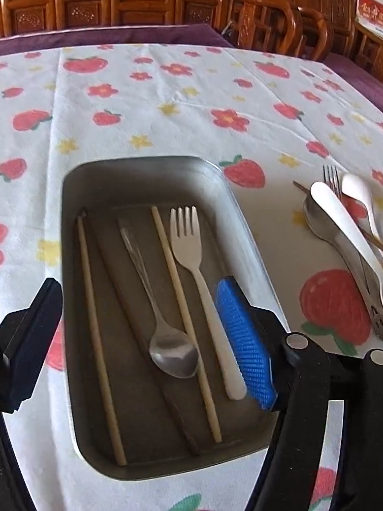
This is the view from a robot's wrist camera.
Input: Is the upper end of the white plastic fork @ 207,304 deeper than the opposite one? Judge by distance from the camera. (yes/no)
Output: Yes.
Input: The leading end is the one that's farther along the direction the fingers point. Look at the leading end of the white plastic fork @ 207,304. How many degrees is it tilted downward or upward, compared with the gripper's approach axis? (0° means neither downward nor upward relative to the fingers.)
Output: Up by 36 degrees.
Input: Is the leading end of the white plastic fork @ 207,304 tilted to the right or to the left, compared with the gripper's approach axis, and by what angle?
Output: Left by 15 degrees.
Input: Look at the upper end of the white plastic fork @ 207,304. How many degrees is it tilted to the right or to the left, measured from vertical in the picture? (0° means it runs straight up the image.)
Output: Left by 19 degrees.
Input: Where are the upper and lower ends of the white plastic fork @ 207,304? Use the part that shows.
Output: 173,208 and 239,399
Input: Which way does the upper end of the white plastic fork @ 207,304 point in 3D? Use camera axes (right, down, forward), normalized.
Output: [-0.31, -0.84, 0.44]
